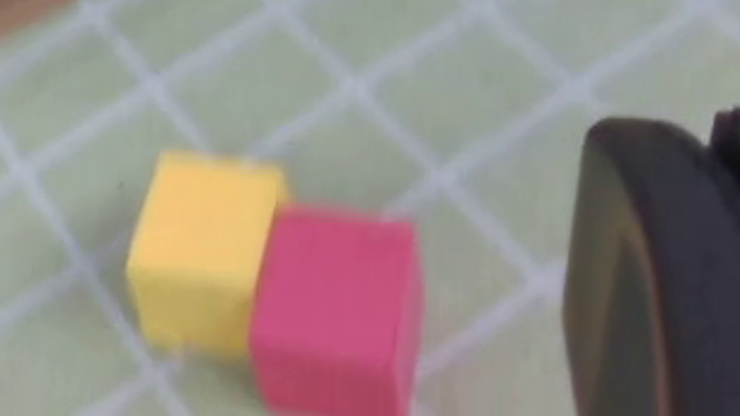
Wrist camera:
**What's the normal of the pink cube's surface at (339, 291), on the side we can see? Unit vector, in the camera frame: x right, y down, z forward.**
x=-0.10, y=-0.52, z=-0.85

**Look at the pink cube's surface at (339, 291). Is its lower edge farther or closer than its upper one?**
Closer.

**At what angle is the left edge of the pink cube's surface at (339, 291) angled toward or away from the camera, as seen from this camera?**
Away from the camera by 7 degrees.

